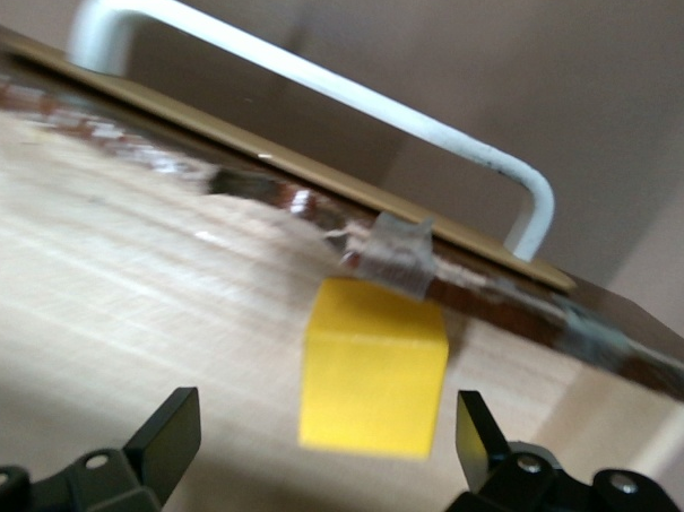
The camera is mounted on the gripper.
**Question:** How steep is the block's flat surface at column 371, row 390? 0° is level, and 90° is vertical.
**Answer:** 2 degrees

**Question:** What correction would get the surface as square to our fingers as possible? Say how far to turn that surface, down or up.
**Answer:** Turn it up by 13 degrees

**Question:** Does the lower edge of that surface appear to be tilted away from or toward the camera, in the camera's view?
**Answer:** Away from the camera

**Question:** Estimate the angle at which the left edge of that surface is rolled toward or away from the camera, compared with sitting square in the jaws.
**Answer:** Away from the camera by 4 degrees

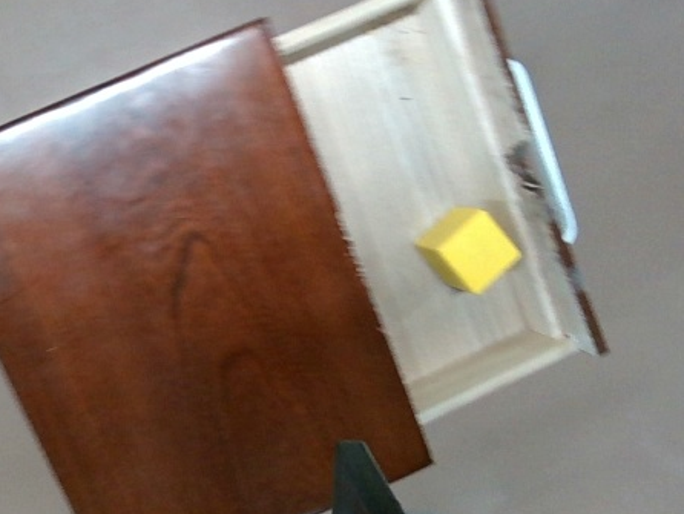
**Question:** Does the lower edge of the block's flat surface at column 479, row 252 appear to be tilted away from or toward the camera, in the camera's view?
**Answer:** Away from the camera

